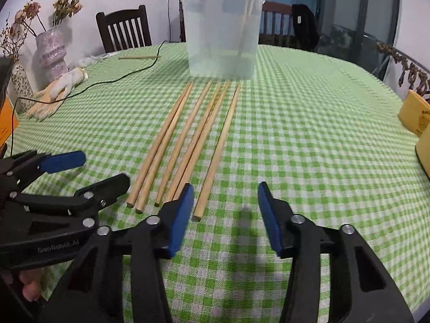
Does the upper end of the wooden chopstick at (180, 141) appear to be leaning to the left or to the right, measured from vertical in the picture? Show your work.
Ends: upper (210, 80); lower (155, 205)
Result: right

